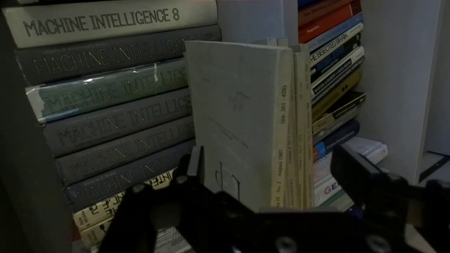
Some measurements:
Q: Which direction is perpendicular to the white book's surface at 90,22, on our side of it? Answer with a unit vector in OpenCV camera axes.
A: [0.52, 0.22, -0.82]
